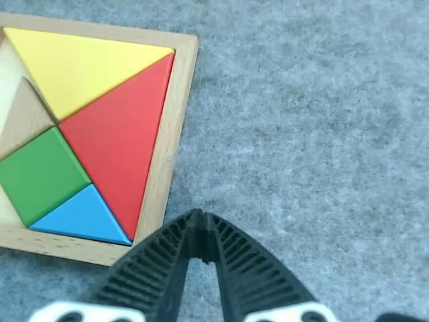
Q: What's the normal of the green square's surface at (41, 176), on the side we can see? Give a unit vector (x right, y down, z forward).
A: [-0.05, -0.24, -0.97]
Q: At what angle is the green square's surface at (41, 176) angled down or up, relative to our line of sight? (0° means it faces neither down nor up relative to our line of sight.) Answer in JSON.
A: {"direction": "up", "degrees": 14}
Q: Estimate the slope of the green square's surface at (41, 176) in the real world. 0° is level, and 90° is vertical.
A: 0 degrees
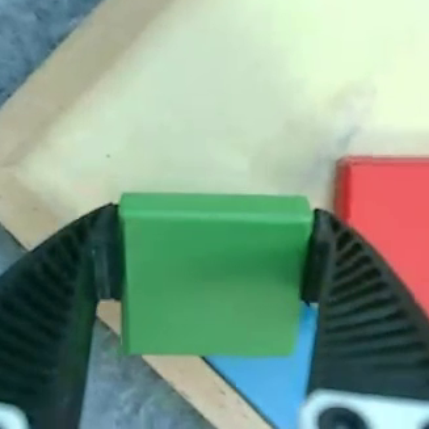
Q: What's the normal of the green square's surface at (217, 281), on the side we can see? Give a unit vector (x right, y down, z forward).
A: [0.02, 0.51, -0.86]
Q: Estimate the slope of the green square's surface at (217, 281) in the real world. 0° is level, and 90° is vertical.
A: 14 degrees
